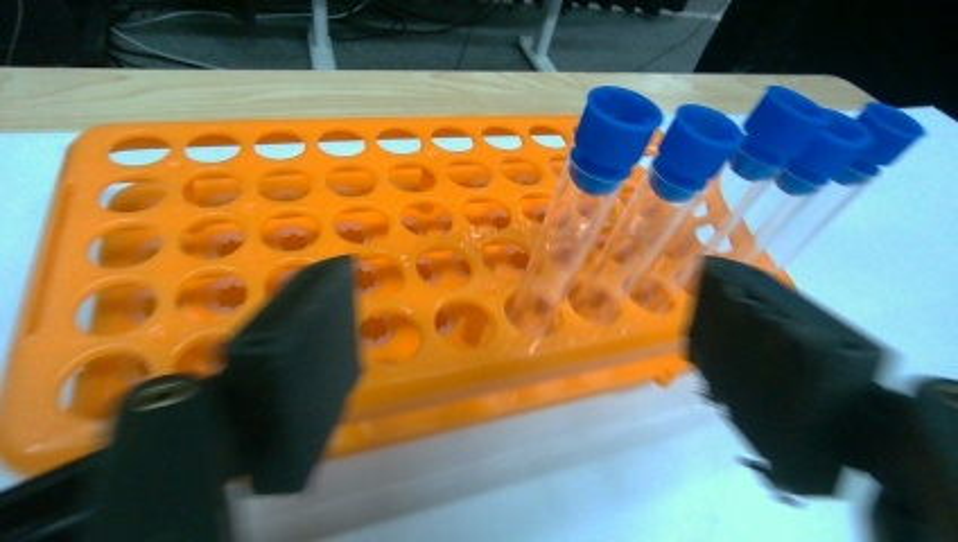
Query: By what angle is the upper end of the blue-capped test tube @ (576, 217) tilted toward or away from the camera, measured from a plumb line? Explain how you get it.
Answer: Ends: upper (632, 91); lower (525, 333)
Axis, lower to upper (right, down, forward): (0.16, -0.62, -0.77)
Up: (0.19, -0.63, -0.75)
Result: 2° toward.
